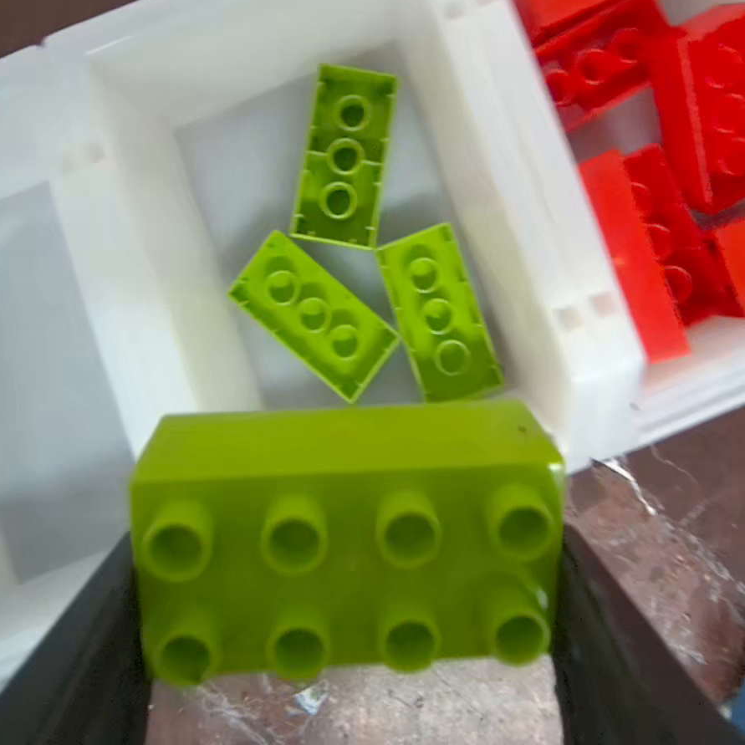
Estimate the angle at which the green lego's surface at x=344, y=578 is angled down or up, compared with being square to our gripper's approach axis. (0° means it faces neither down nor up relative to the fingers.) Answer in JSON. {"direction": "up", "degrees": 19}
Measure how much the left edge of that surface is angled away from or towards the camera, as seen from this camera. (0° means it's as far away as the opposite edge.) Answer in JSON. {"direction": "towards", "degrees": 3}
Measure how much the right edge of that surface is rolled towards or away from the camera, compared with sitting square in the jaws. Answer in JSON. {"direction": "away", "degrees": 2}
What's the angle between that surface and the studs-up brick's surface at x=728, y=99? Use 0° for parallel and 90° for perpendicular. 14°
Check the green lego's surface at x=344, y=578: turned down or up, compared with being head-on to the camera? down
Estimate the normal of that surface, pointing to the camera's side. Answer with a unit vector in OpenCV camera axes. [0.08, 0.34, -0.94]
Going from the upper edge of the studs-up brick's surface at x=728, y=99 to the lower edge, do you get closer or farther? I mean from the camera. farther
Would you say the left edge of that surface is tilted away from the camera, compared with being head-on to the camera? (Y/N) N
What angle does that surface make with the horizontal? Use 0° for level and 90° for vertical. 26°
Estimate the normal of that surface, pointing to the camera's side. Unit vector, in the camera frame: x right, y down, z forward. [0.11, 0.56, -0.82]
